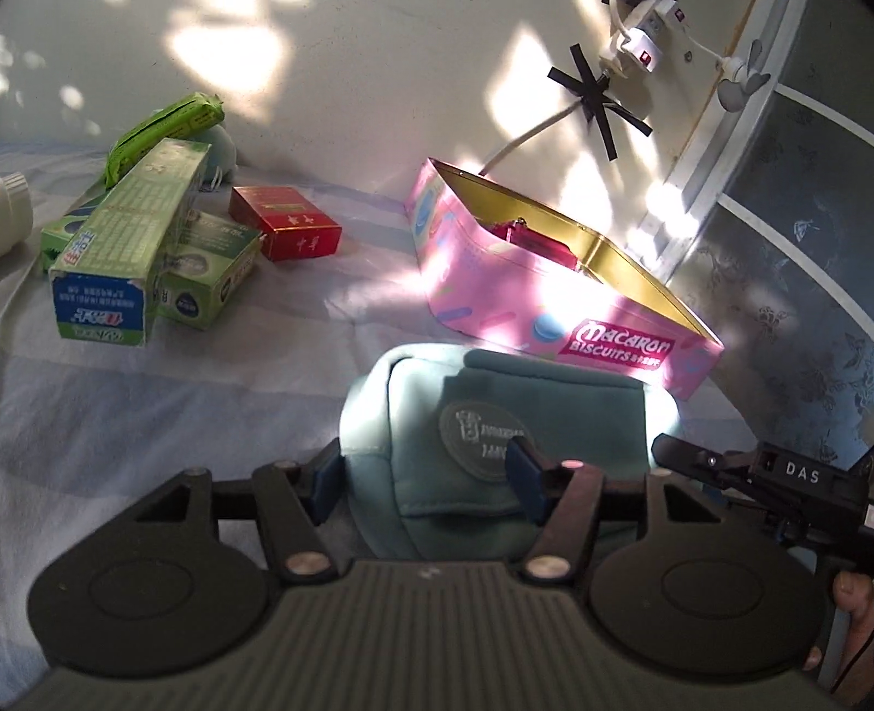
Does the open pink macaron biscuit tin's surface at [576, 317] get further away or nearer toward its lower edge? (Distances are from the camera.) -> Further away
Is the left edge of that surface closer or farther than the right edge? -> Closer
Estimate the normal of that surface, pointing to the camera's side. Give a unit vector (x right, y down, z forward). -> x=0.12, y=0.62, z=-0.78
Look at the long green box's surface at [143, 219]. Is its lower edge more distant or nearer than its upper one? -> Nearer
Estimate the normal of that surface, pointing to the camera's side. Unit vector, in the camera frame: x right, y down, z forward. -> x=0.42, y=-0.74, z=-0.52
